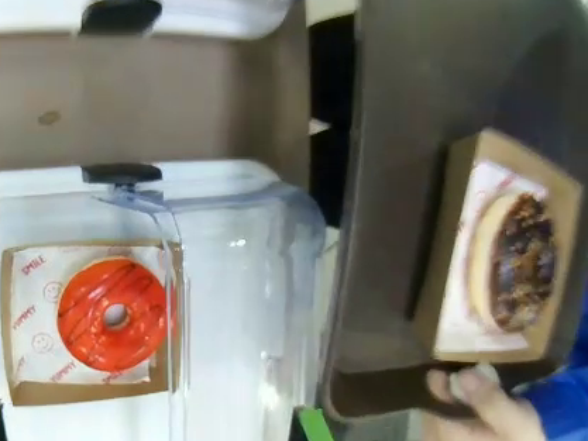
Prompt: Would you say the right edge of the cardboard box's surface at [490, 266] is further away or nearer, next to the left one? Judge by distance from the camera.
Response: Further away

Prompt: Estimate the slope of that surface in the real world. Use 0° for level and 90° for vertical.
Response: 10°

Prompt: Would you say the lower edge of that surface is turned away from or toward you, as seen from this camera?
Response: Away

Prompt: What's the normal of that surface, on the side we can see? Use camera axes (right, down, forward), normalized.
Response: x=0.39, y=0.18, z=-0.90

